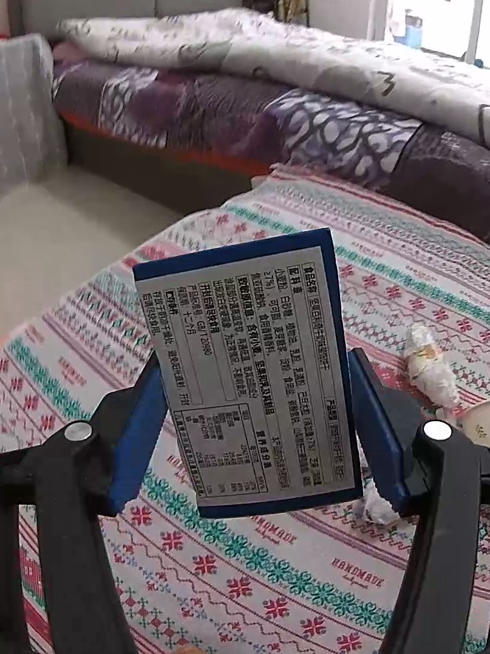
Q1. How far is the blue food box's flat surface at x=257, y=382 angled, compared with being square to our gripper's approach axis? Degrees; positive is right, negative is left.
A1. -4

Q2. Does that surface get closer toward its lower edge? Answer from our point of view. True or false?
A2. false

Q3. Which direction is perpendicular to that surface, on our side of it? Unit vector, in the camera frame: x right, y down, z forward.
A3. (-0.09, 0.25, -0.96)

